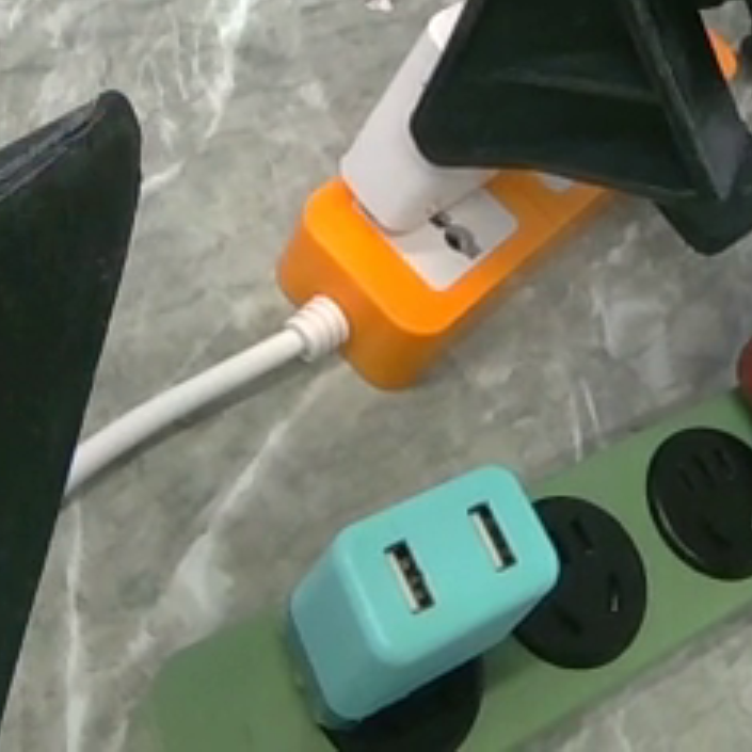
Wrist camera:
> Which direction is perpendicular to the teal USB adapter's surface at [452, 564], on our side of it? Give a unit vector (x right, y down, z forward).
(0.23, -0.44, -0.87)
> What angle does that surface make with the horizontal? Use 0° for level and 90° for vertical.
3°
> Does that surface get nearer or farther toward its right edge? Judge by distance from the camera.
farther
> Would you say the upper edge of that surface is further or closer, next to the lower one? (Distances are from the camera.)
further
